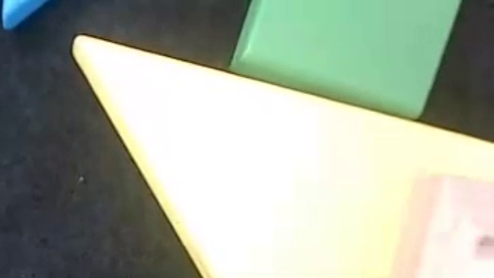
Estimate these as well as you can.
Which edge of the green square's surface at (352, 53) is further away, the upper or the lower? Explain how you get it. Normal (right, down, forward): [0.26, -0.16, -0.95]
Result: The upper edge
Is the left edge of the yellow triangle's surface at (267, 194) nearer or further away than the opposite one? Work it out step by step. Normal (right, down, forward): [0.25, -0.18, -0.95]
Result: Nearer
